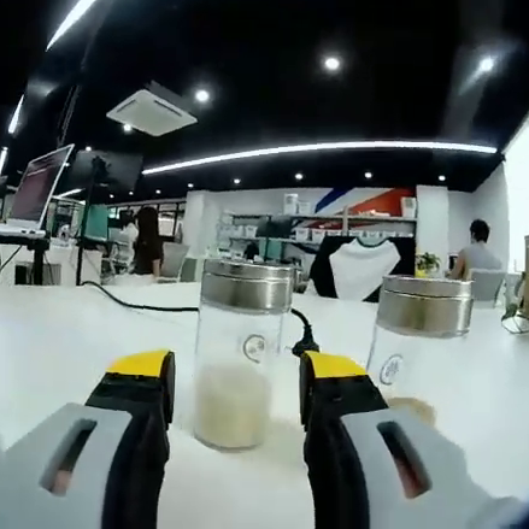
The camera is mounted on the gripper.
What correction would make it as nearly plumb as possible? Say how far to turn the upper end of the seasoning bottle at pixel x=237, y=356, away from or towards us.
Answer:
Turn it towards us by 1°
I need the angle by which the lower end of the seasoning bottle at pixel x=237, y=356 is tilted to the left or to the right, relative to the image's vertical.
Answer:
To the left by 6°
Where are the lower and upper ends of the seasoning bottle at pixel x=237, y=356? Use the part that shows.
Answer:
x=227, y=450 and x=245, y=261
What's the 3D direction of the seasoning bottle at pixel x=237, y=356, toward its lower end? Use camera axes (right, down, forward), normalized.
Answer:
(-0.08, 1.00, 0.01)
